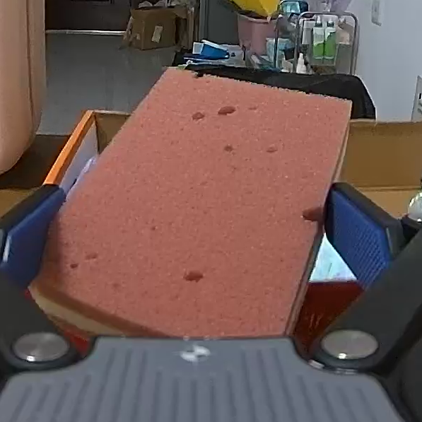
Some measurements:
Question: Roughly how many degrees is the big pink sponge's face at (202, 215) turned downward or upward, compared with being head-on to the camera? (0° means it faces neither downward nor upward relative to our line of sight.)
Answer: 40 deg up.

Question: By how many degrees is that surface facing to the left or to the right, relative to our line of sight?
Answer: 3 deg left.

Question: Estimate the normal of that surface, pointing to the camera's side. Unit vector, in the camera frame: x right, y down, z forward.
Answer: [-0.03, -0.64, -0.76]

